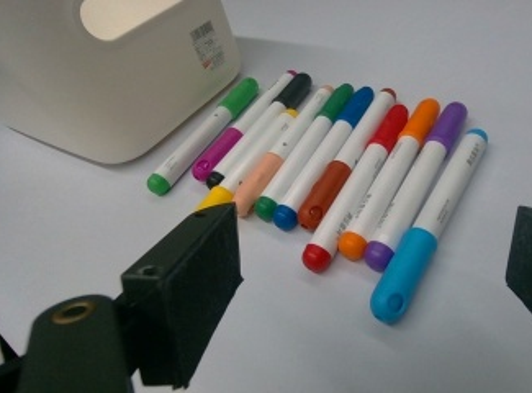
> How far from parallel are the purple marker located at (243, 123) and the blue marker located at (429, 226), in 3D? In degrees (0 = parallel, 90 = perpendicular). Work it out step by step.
Ends: upper (293, 71); lower (193, 176)
Axis, lower to upper (right, down, forward): x=0.53, y=-0.72, z=0.46
Other ends: upper (480, 130); lower (378, 319)
Other axis, lower to upper: x=0.62, y=-0.67, z=0.41
Result: 6 degrees
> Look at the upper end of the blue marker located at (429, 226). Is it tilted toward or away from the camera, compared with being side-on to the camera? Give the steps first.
Ends: upper (480, 130); lower (378, 319)
Axis, lower to upper (right, down, forward): x=0.62, y=-0.67, z=0.41
Result: away
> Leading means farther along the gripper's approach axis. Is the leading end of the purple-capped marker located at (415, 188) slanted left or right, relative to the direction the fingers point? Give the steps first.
Ends: upper (462, 104); lower (370, 267)
Axis, lower to upper (right, down, forward): x=0.59, y=-0.69, z=0.42
Fingers: x=0.19, y=-0.31, z=0.93
Result: right
